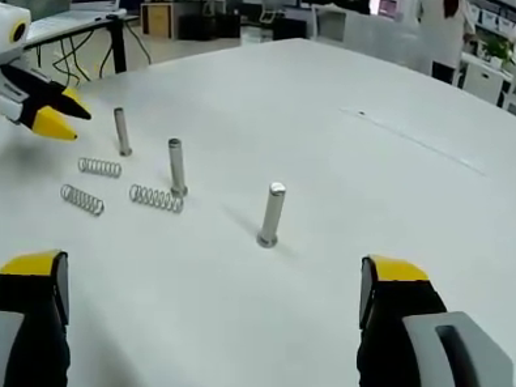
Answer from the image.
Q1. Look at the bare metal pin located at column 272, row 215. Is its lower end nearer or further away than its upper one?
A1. further away

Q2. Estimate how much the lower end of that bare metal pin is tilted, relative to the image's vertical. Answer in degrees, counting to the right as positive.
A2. -12

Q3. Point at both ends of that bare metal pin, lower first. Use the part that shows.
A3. column 265, row 247 and column 279, row 182

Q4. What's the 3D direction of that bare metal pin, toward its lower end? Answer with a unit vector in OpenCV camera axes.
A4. x=-0.11, y=0.75, z=0.65

